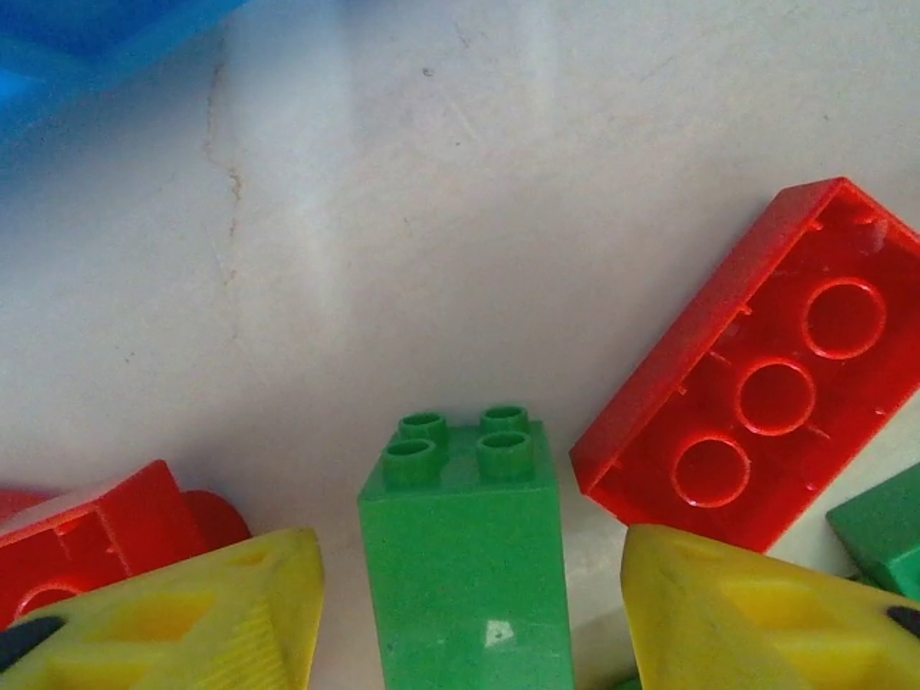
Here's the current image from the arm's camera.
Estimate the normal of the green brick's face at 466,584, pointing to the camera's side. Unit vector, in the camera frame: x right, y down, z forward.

(-0.08, 0.11, -0.99)

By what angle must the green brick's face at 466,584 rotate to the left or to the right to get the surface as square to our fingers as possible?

Turn it 4 deg right

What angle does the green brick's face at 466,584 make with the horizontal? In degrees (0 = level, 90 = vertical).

4 deg

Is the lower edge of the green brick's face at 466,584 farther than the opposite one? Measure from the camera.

Yes

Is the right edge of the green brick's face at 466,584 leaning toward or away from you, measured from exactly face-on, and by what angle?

5 deg toward

